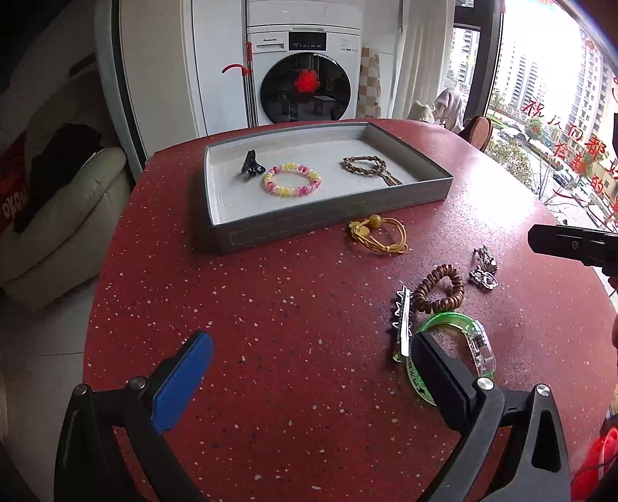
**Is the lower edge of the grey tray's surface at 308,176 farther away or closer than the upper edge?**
closer

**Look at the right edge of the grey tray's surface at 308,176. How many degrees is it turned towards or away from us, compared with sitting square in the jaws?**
1 degree towards

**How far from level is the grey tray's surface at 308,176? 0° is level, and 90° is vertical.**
0 degrees

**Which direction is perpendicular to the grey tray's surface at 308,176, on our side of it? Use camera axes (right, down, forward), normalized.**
x=-0.01, y=-0.69, z=-0.73

